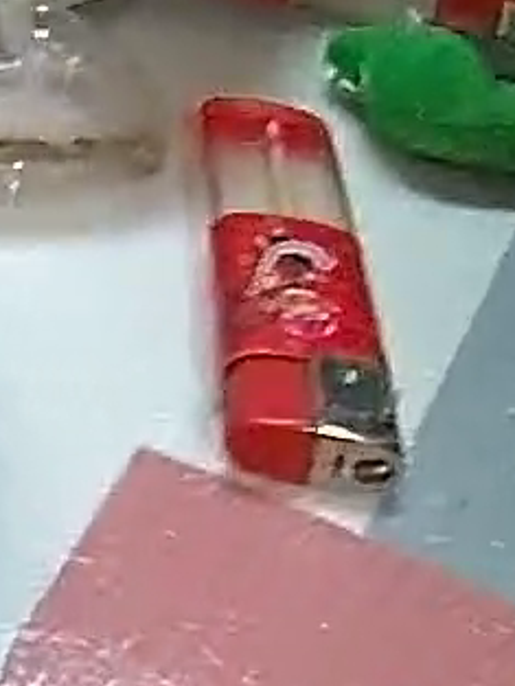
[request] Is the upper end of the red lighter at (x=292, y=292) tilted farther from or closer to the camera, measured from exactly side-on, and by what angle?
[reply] 54° farther from the camera
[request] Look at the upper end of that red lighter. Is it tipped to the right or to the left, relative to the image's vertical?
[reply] to the left
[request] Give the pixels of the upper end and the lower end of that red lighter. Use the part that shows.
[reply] (x=252, y=95) and (x=320, y=491)
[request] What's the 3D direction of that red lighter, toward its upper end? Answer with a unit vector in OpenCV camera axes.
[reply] x=-0.05, y=-0.63, z=0.77
